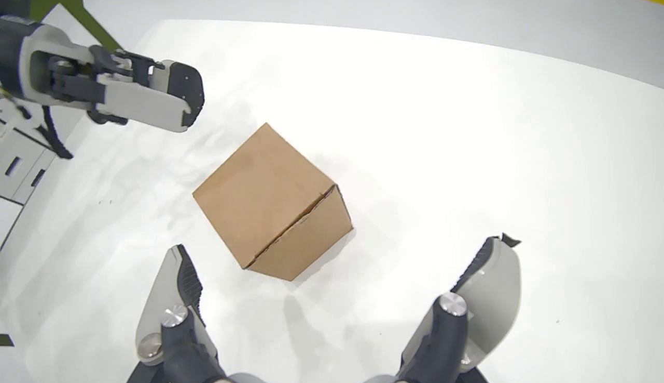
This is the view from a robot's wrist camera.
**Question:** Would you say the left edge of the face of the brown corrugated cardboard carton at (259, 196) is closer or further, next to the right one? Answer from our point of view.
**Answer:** Further.

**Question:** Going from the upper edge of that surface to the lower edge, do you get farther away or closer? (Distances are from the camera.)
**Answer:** Closer.

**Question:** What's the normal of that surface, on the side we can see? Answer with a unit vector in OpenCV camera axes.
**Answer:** (-0.24, -0.39, -0.89)

